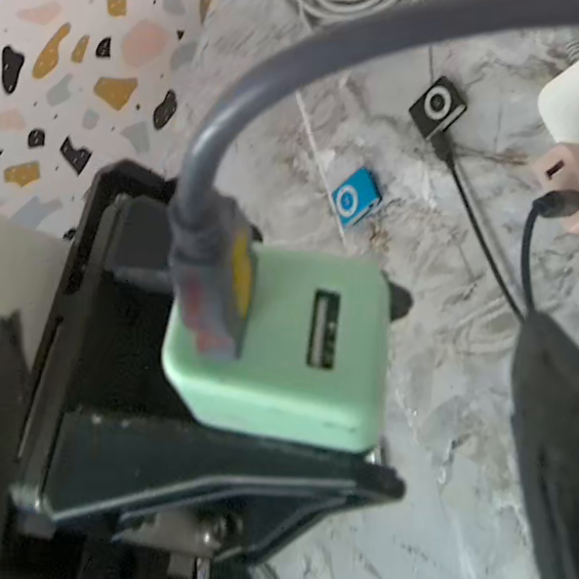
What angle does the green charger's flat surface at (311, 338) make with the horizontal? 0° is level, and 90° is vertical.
54°
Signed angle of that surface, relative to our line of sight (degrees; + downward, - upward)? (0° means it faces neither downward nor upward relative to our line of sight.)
-11
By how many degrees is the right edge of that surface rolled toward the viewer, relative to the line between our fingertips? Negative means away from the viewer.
-4
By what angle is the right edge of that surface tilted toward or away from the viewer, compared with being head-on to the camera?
Away from the viewer by 8°
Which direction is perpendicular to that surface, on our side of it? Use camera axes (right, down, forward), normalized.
(0.11, -0.25, -0.96)
